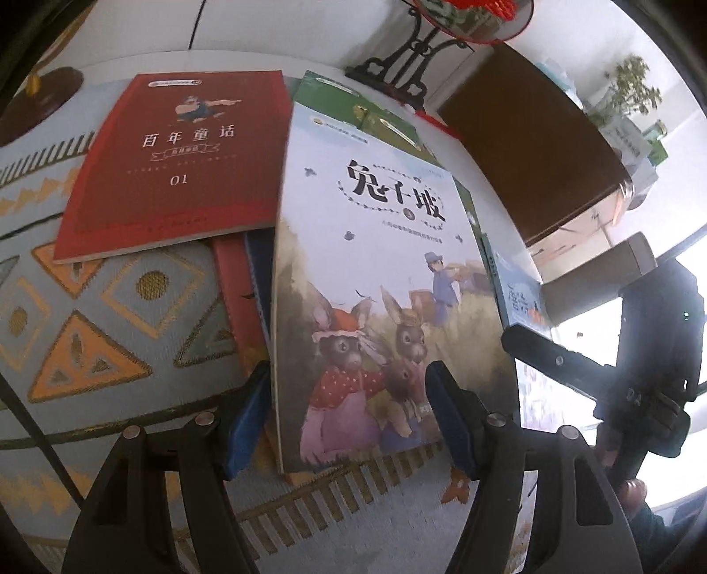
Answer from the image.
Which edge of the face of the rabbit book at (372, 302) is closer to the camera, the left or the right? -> Left
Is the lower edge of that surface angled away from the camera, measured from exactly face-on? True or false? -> False
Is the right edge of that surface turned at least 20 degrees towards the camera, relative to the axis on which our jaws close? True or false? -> False
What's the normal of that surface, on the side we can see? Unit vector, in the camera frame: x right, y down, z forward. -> (0.50, -0.37, -0.78)
